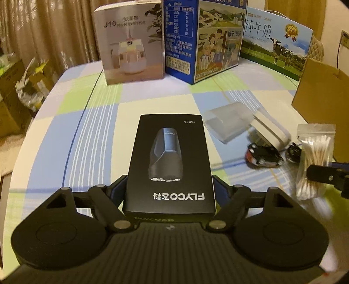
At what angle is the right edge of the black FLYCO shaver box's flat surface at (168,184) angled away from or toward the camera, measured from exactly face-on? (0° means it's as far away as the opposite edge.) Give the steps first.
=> Normal (right, down, forward): (0.05, -0.66, -0.75)
Result: 1 degree away
